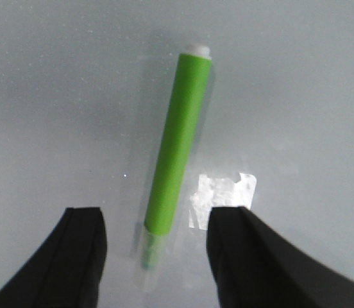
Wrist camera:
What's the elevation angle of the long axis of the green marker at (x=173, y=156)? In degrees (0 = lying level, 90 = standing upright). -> 3 deg
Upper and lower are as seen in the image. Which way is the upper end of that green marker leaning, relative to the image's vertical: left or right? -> right
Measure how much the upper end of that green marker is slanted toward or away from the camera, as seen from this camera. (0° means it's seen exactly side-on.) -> 20 deg toward
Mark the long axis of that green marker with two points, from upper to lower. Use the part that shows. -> (x=199, y=44) and (x=147, y=270)
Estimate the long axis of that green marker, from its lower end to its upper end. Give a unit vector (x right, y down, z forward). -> (0.22, -0.93, -0.29)
